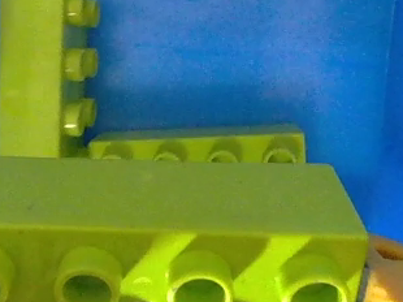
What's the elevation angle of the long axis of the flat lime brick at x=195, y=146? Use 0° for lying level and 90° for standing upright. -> 1 deg
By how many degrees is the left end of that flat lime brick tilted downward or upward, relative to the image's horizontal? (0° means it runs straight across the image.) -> Down by 1 deg
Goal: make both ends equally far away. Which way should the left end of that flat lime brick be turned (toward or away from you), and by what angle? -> Turn it toward me by 1 deg
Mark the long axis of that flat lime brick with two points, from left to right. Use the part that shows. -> x=89, y=147 and x=305, y=144
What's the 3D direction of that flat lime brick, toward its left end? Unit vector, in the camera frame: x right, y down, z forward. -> (-1.00, 0.02, 0.01)
